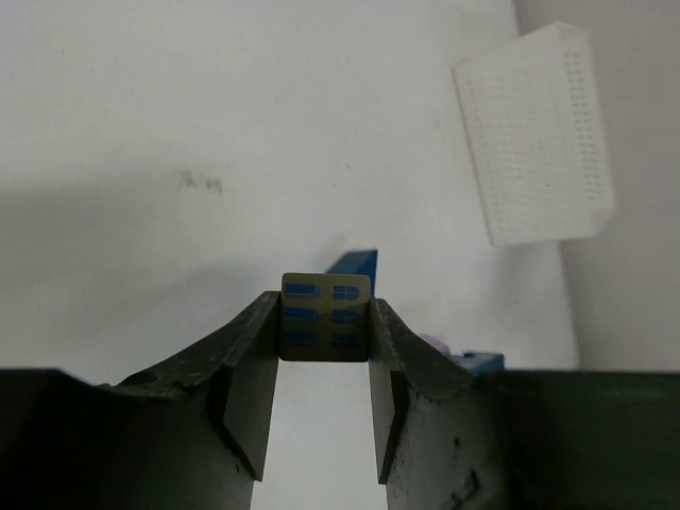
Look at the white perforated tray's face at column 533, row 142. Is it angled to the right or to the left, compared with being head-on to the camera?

To the left

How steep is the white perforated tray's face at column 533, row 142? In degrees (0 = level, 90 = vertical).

90°

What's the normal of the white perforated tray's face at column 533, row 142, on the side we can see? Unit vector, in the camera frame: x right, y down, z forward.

[-0.64, 0.32, -0.69]

